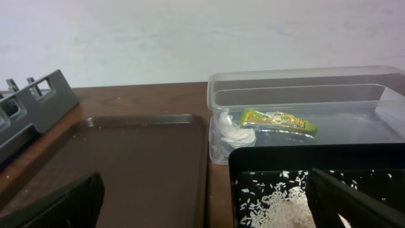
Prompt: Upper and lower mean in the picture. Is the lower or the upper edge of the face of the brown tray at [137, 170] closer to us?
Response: Lower.

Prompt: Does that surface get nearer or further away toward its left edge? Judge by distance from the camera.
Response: Further away.

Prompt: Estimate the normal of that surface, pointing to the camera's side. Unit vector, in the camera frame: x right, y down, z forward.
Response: (-0.07, -0.84, -0.53)

